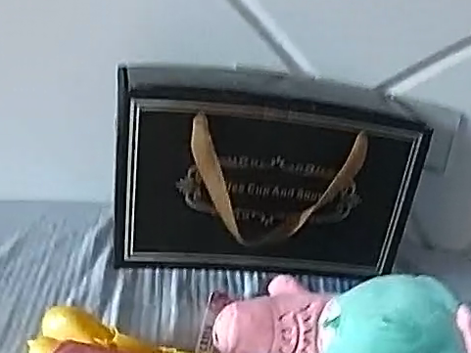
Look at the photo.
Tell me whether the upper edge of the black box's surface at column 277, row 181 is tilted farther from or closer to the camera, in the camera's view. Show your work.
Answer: Normal (right, down, forward): x=0.15, y=0.34, z=-0.93
Result: closer to the camera
